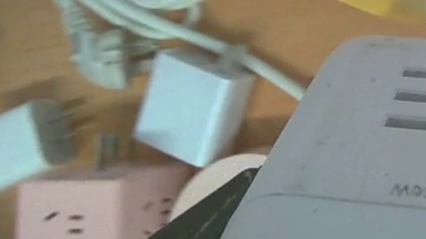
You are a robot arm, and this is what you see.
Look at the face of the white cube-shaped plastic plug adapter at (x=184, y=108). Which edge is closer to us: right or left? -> Right.
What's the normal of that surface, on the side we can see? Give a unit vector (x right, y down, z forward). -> x=-0.56, y=0.11, z=-0.82
